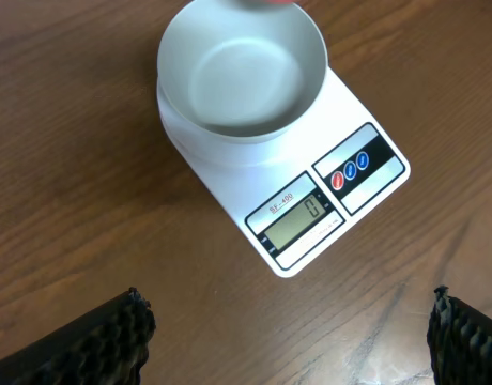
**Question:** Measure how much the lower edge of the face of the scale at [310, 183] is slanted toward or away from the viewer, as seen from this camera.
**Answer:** 9° toward the viewer

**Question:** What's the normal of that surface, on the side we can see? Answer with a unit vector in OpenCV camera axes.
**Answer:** x=0.00, y=-0.12, z=-0.99

